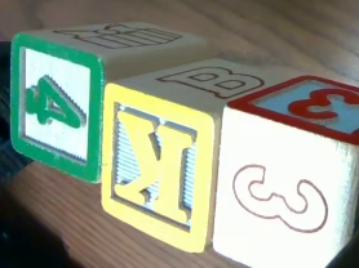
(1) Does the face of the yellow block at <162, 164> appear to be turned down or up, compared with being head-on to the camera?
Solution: Down
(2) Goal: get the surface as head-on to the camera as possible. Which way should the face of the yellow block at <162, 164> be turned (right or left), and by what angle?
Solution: Turn it 52 degrees right
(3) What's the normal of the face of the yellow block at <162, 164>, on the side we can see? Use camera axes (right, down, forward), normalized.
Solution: [-0.75, 0.22, -0.62]
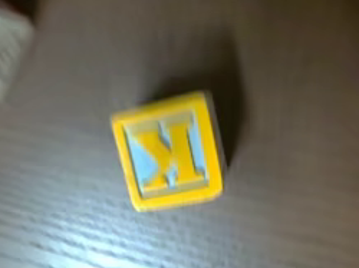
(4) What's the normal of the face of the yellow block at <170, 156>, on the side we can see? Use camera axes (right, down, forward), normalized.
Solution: [-0.18, 0.06, -0.98]
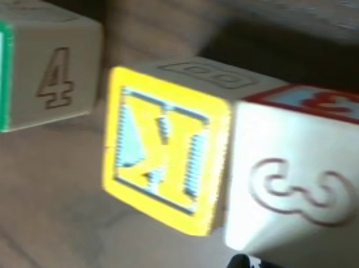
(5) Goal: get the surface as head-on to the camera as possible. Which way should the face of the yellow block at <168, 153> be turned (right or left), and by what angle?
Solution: Turn it 39 degrees right
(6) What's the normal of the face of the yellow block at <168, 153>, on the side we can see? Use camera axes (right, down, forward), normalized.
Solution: [-0.59, 0.20, -0.78]
